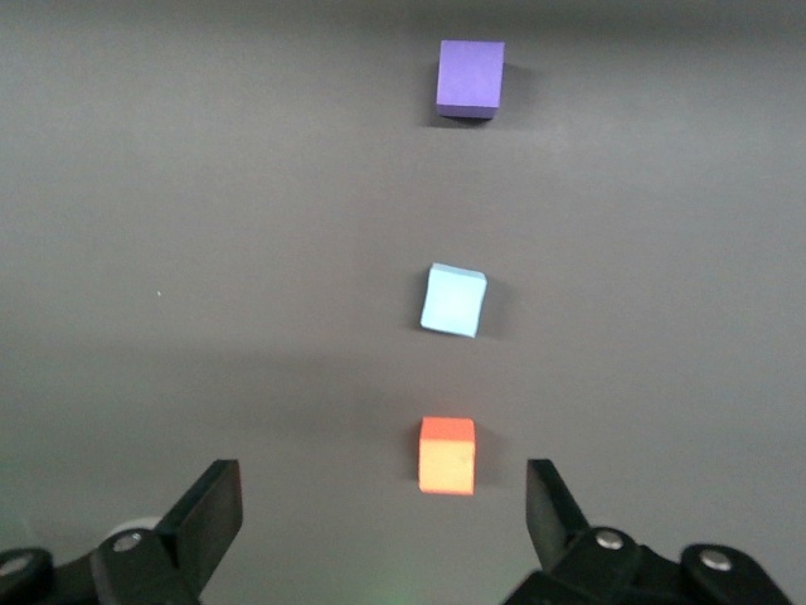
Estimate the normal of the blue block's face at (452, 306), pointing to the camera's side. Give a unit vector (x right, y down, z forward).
x=-0.11, y=0.22, z=-0.97
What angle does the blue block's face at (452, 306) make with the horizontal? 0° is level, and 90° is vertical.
3 degrees
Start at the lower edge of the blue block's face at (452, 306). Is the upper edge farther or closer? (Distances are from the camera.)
Closer
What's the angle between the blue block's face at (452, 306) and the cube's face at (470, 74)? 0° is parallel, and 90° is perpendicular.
2 degrees
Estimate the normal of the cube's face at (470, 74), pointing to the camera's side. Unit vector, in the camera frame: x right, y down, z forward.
x=-0.09, y=0.18, z=-0.98
